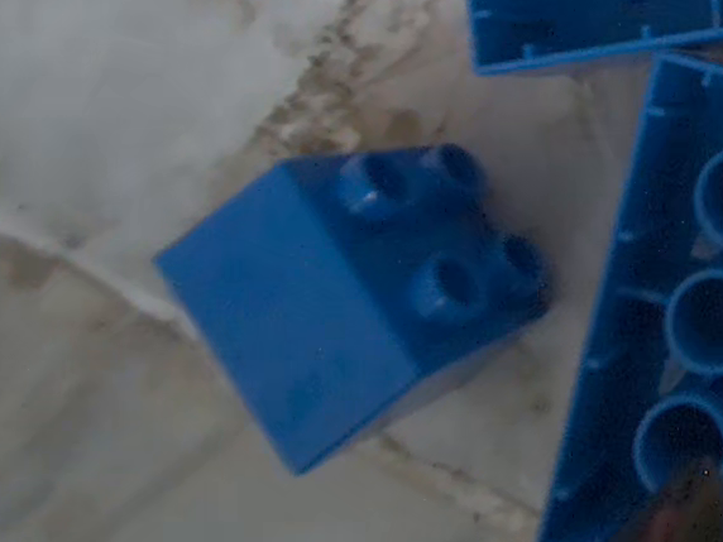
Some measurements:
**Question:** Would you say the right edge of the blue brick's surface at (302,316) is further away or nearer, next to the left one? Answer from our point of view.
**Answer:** nearer

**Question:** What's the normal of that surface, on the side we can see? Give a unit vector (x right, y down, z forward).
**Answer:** x=-0.57, y=0.16, z=-0.80

